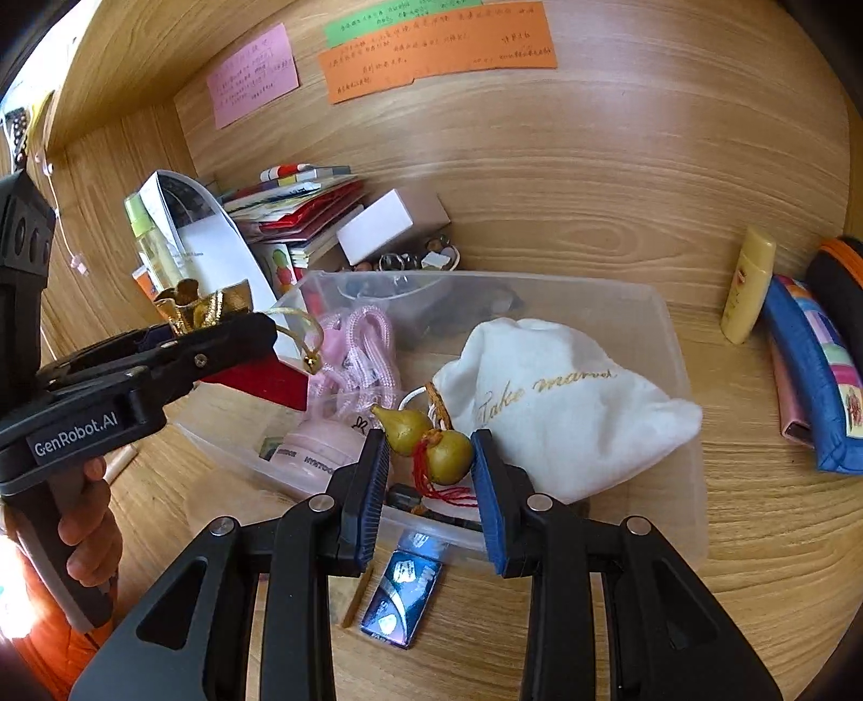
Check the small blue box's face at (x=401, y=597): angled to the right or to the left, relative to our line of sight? To the left.
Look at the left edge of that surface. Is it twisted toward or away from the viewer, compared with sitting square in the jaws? Away from the viewer.
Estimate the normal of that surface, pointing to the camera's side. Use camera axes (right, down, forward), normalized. (-0.17, -0.74, -0.66)
